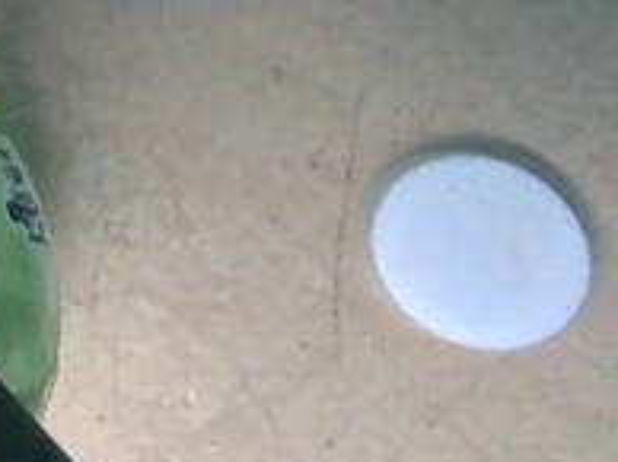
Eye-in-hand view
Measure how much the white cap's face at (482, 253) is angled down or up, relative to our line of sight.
Down by 1°
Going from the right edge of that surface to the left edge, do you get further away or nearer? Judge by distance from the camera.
Nearer
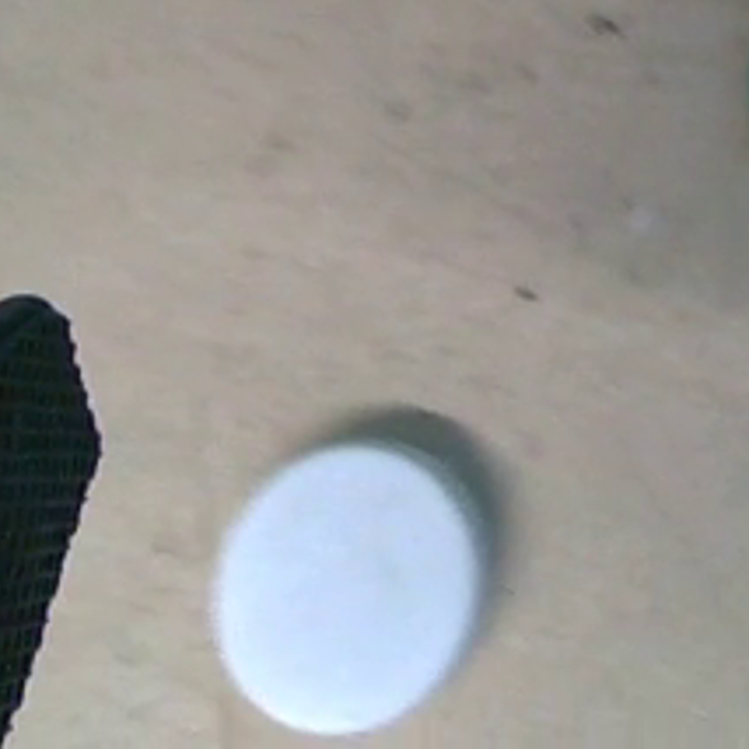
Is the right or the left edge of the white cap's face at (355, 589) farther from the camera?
Left
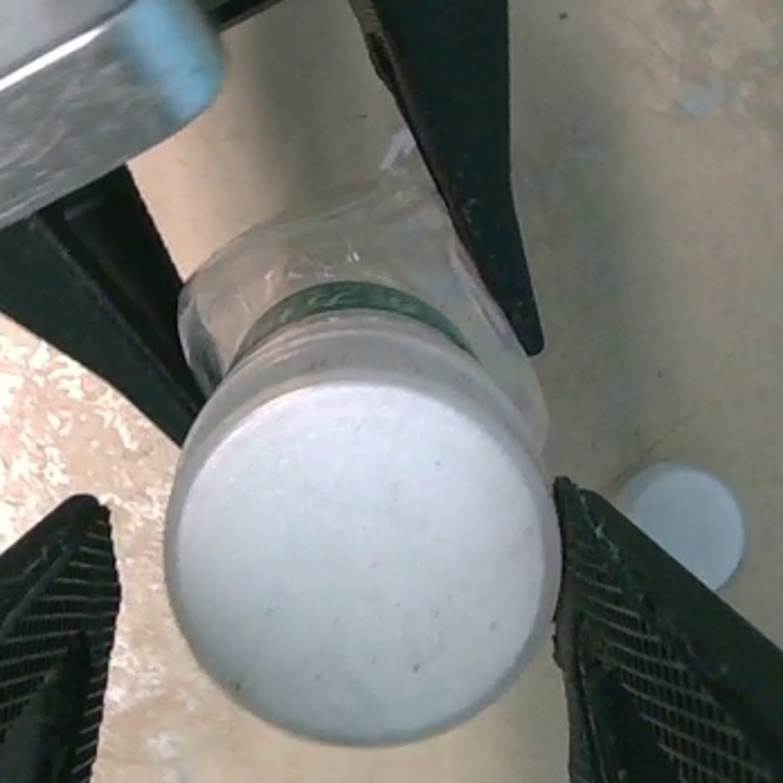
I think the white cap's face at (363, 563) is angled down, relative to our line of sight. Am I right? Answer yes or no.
Yes
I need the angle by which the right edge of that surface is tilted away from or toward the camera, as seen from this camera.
0°
